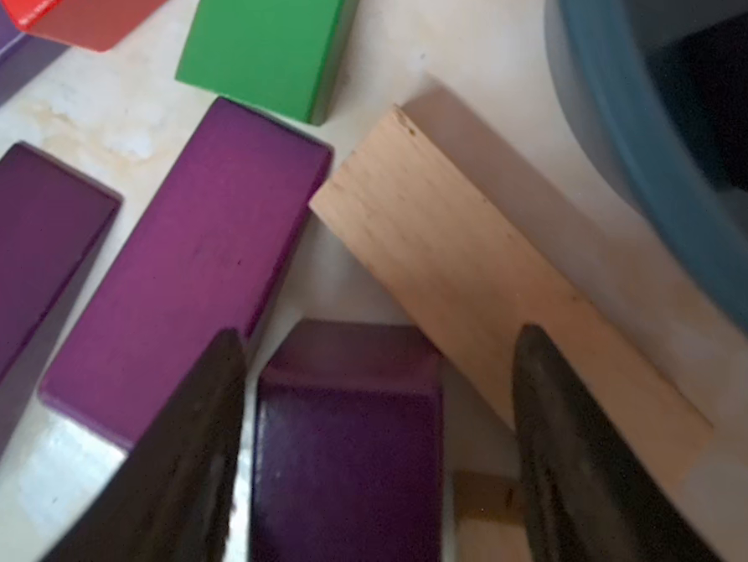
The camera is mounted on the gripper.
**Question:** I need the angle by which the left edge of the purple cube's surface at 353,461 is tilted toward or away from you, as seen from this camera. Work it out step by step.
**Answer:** Normal (right, down, forward): (-0.03, 0.19, -0.98)
Result: 4° away

